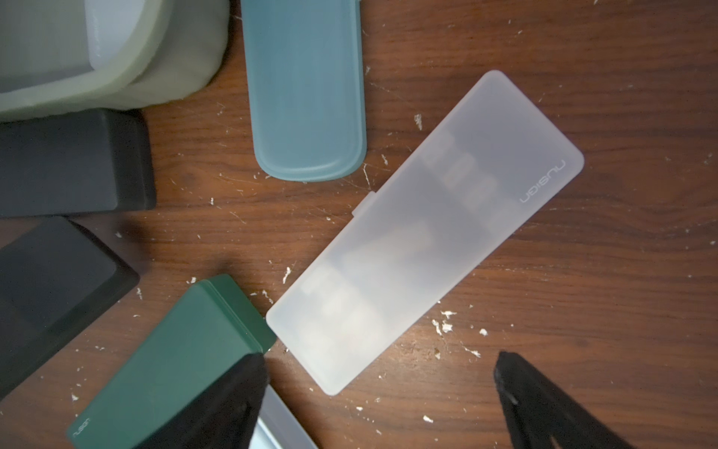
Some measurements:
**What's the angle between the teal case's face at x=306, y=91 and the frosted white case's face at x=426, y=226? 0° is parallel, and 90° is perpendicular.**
3°.

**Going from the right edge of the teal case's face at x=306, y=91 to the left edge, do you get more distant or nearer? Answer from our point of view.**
More distant.

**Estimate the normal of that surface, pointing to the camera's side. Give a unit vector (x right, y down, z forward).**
(-0.16, 0.08, -0.98)

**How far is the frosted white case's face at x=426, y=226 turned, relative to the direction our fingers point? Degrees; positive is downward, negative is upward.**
-22

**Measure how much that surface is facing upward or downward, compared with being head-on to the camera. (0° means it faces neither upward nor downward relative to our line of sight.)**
Downward by 4°.

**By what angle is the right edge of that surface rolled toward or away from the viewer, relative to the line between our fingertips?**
Toward the viewer by 10°.

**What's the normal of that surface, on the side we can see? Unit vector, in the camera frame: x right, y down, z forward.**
(-0.21, 0.07, -0.98)

